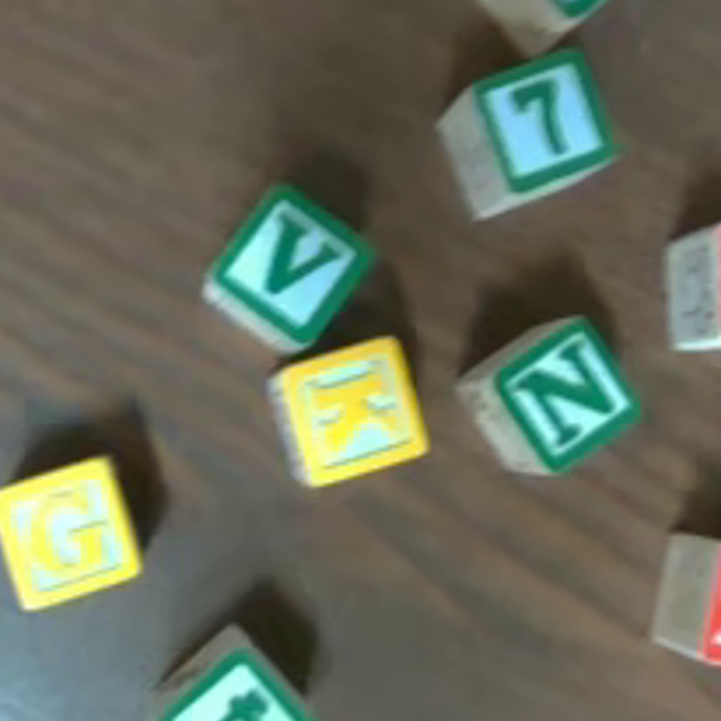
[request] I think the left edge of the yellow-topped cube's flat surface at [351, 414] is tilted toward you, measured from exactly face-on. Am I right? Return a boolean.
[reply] True
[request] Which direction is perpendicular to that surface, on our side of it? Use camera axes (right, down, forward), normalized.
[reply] [0.18, -0.04, -0.98]
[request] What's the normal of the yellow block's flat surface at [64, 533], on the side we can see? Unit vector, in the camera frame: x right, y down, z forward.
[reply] [0.18, -0.06, -0.98]
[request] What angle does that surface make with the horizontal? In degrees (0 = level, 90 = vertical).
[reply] 0 deg.
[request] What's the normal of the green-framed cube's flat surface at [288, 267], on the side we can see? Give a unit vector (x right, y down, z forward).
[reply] [0.17, -0.06, -0.98]
